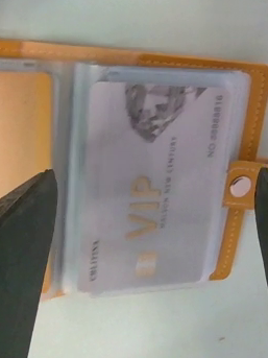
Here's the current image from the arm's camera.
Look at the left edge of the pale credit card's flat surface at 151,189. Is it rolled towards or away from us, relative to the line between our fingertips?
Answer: towards
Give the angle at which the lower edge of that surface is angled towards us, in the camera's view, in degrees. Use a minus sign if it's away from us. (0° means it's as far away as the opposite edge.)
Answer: -26
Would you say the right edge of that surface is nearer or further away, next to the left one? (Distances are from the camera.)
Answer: further away
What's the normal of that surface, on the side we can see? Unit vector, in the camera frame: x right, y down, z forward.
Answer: (0.27, 0.39, -0.88)
